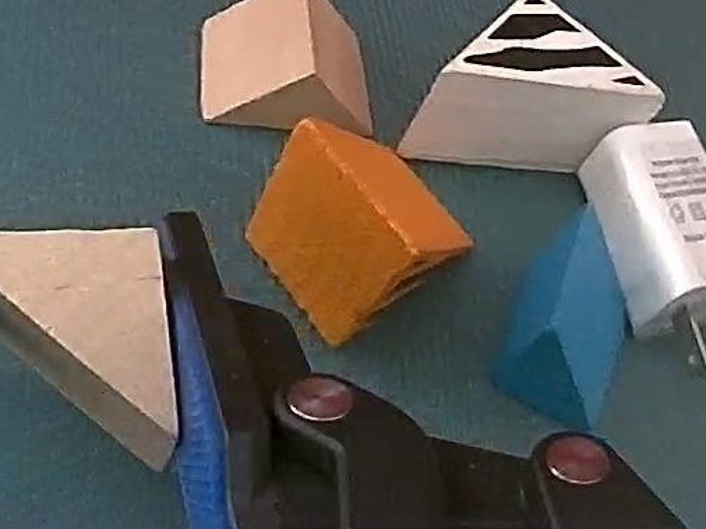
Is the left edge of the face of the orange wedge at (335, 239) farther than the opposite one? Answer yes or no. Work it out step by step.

Normal (right, down, forward): x=-0.68, y=0.47, z=-0.56
Result: Yes

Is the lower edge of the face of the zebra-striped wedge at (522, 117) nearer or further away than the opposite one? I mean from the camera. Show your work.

Normal (right, down, forward): x=0.06, y=0.86, z=-0.51
Result: Further away

